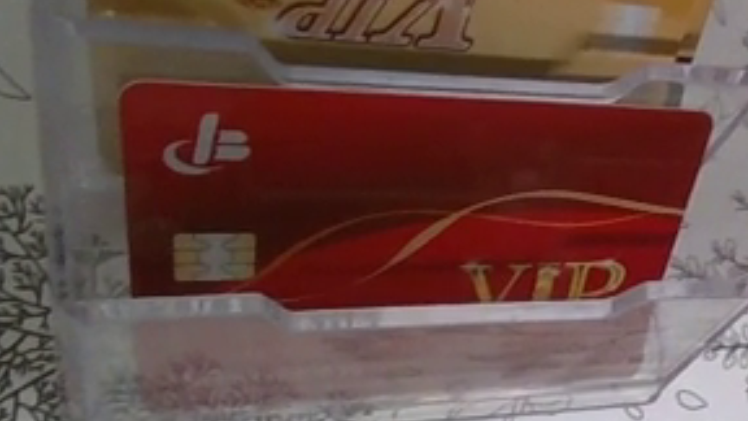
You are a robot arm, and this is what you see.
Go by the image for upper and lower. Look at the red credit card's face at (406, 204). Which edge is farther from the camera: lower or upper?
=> lower
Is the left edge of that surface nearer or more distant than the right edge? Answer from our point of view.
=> nearer
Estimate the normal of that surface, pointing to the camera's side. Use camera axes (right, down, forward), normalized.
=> x=0.17, y=0.54, z=-0.82
